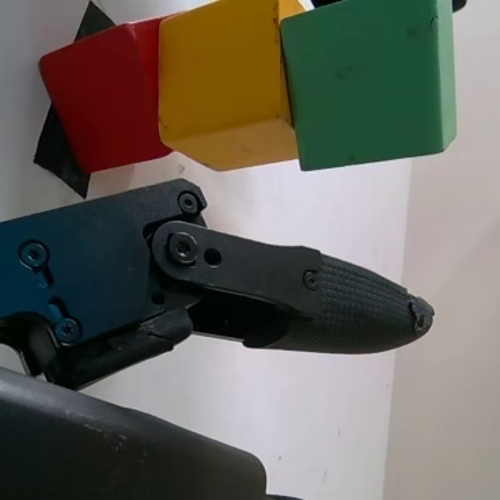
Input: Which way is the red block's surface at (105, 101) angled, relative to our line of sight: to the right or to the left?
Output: To the left
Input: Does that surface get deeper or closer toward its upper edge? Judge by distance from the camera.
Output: Closer
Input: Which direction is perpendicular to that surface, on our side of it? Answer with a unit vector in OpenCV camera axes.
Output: [-0.39, 0.42, -0.82]
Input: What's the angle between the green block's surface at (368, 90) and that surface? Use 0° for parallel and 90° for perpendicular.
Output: 4°
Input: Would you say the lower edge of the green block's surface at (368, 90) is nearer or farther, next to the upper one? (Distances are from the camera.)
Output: Farther
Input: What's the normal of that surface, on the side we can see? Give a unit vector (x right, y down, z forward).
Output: [-0.32, 0.42, -0.85]
